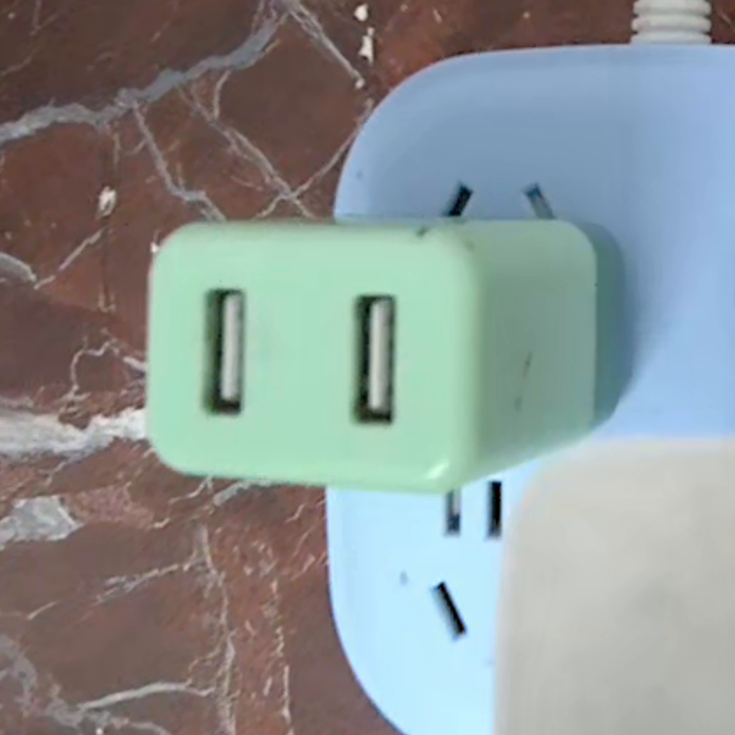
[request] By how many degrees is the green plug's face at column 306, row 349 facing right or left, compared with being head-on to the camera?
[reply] left by 34°
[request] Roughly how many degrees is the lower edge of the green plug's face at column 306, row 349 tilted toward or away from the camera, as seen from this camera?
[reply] away by 7°
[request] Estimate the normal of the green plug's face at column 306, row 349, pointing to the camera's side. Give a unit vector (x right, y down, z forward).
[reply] x=-0.52, y=0.11, z=-0.85
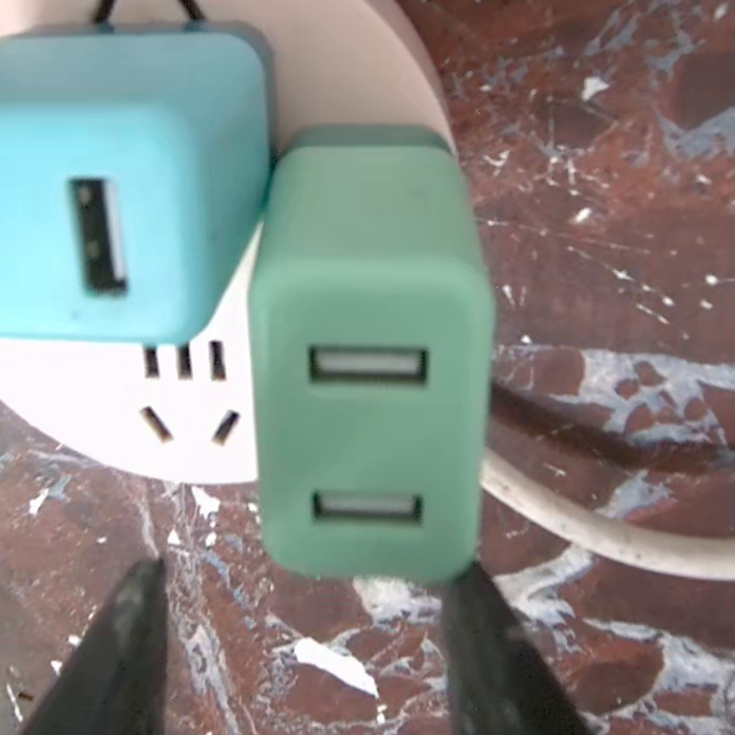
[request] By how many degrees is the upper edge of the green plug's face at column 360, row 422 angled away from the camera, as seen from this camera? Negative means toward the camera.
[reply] -38
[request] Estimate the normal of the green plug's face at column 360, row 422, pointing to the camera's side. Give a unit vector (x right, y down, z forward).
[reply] x=-0.01, y=0.56, z=-0.83
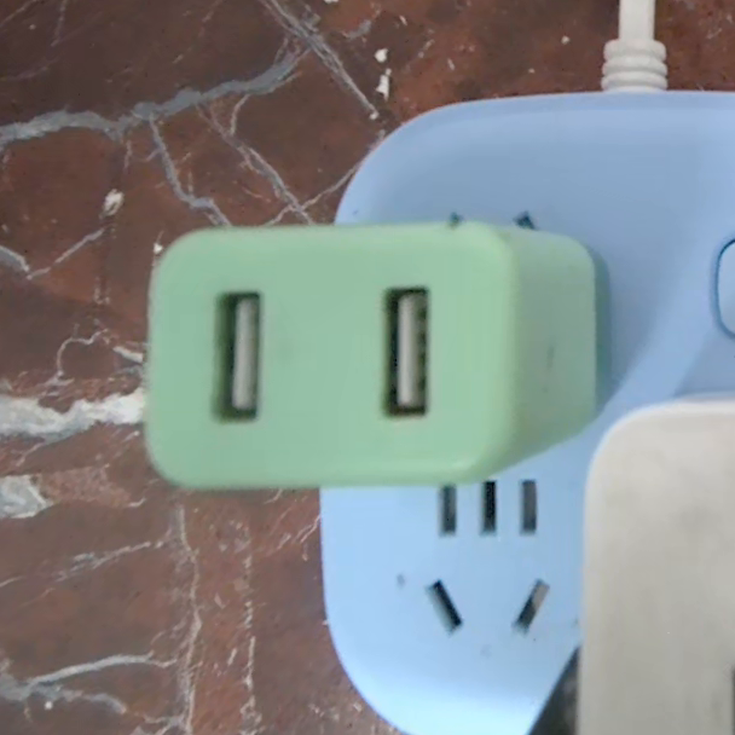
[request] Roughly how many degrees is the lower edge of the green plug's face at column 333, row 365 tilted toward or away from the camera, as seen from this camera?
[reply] away by 4°
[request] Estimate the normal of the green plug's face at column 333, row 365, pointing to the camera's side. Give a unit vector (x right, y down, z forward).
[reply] x=-0.45, y=0.06, z=-0.89
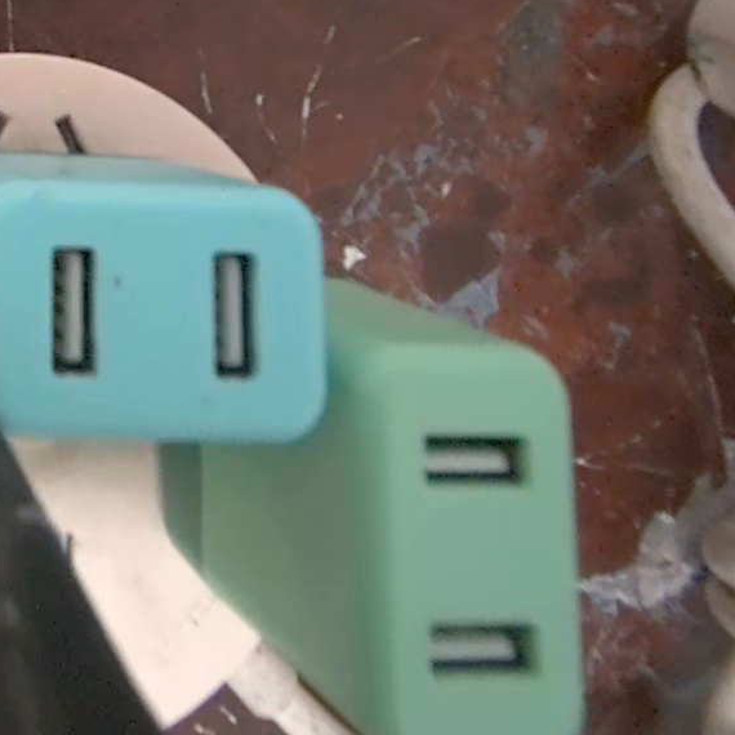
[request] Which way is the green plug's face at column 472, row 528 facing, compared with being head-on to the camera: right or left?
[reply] right
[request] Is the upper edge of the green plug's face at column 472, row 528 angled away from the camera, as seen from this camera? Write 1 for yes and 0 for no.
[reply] 0
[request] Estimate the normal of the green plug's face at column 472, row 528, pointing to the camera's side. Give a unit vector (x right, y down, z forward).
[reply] x=0.57, y=0.21, z=-0.80
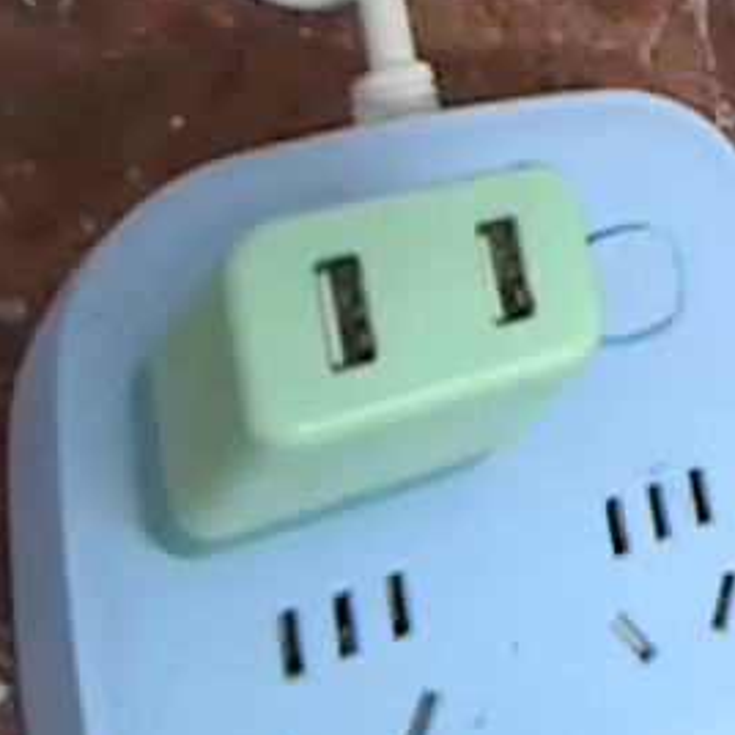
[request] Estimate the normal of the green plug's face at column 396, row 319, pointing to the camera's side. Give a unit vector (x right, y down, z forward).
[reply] x=0.25, y=-0.26, z=-0.93
